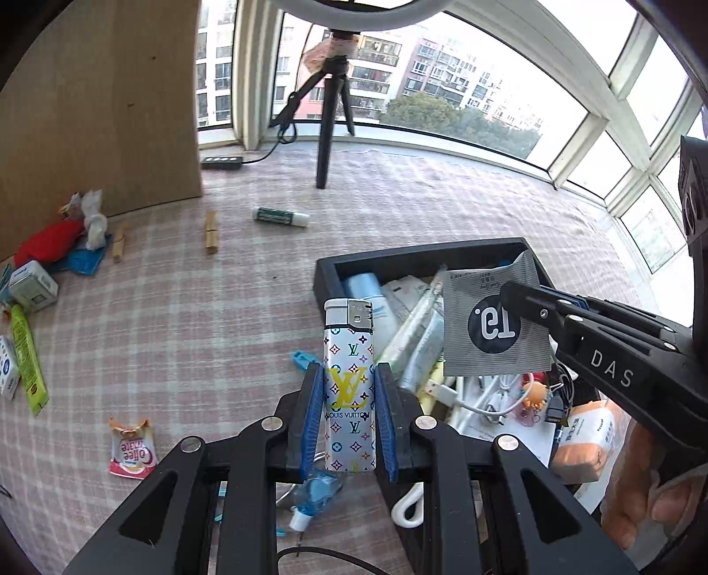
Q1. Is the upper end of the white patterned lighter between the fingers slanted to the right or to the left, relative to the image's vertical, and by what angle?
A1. 2 degrees right

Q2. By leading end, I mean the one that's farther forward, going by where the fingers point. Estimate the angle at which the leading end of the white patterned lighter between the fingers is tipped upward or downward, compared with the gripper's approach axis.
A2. 59 degrees up

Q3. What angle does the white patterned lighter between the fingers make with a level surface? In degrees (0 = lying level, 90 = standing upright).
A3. 13 degrees

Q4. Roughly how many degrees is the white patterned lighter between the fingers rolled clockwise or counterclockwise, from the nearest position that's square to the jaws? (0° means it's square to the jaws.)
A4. 2 degrees CW

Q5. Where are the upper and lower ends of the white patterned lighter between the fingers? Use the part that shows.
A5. (x=351, y=298) and (x=346, y=472)

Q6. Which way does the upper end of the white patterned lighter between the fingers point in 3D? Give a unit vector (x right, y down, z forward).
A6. (0.03, -0.95, 0.32)

